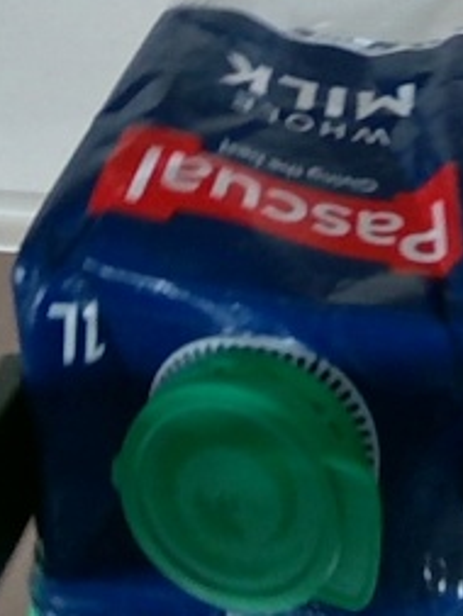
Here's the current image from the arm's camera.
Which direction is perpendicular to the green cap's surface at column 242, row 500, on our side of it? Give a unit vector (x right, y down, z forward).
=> x=-0.29, y=0.49, z=-0.82
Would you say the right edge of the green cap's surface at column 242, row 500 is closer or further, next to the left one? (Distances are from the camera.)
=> Closer.
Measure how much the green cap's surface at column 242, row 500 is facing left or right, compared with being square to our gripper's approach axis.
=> Left by 11°.
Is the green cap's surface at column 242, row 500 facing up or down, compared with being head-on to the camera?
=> Down.
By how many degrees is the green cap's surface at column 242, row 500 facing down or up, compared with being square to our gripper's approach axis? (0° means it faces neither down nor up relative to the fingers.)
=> Down by 7°.
